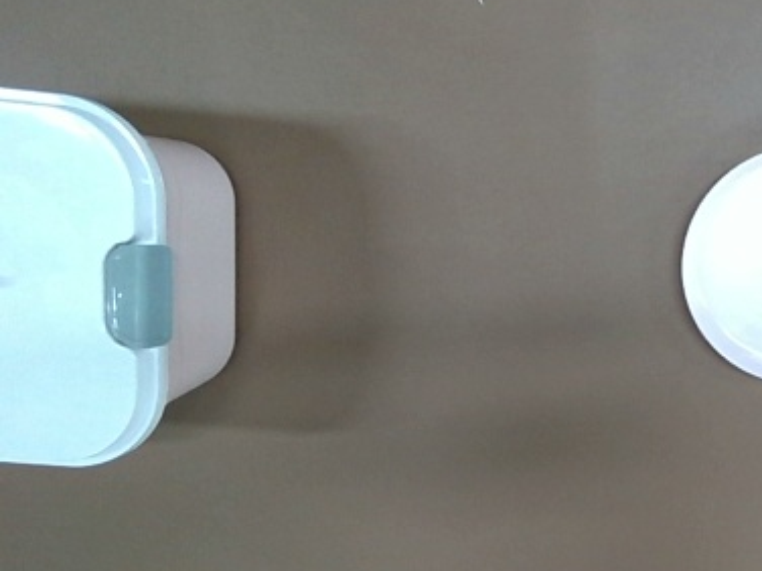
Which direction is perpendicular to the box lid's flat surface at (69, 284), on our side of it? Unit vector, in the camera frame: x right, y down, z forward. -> [-0.40, 0.14, -0.91]
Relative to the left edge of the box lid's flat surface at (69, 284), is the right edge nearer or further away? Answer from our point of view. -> Nearer
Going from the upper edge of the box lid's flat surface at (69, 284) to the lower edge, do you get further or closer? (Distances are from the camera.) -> Further
